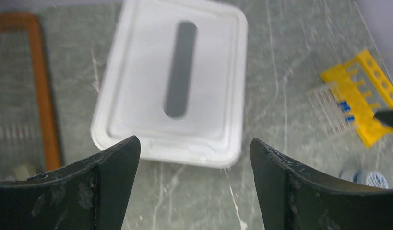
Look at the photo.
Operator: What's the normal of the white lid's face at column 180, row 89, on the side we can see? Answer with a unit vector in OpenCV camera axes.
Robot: (0.17, -0.24, -0.96)
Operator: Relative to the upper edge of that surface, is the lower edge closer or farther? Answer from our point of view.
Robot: closer
